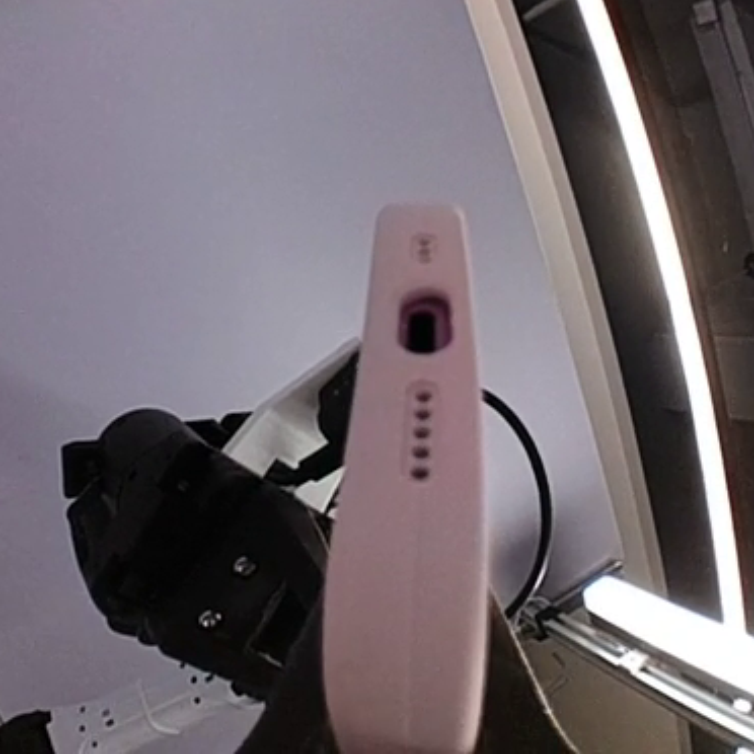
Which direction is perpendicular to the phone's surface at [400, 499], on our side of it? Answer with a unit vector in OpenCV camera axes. [-0.06, -0.62, -0.78]
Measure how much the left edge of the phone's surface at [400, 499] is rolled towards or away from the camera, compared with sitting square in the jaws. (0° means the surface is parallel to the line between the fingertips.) Away by 1 degree.
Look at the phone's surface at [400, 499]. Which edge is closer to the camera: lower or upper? Lower.
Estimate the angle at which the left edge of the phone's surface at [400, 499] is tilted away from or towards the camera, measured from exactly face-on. Away by 2 degrees.
